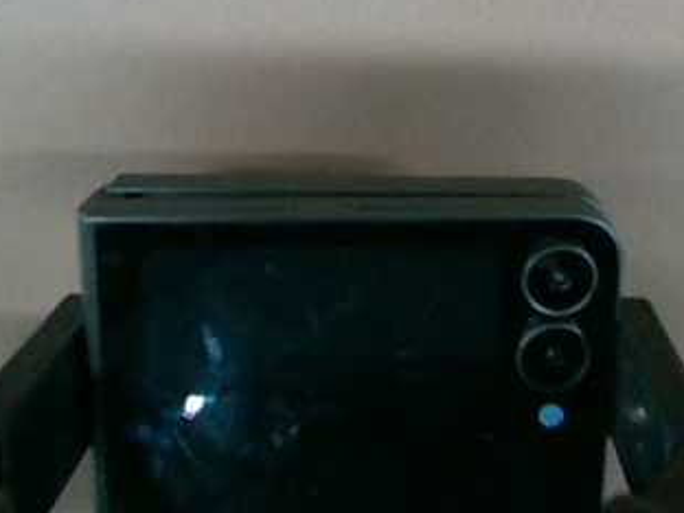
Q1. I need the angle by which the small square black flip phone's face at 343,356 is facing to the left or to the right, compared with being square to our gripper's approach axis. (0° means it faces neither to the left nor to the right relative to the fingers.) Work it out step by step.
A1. Normal (right, down, forward): [-0.02, 0.39, -0.92]
Fingers: [0.08, -0.37, 0.92]
Result: 3° right.

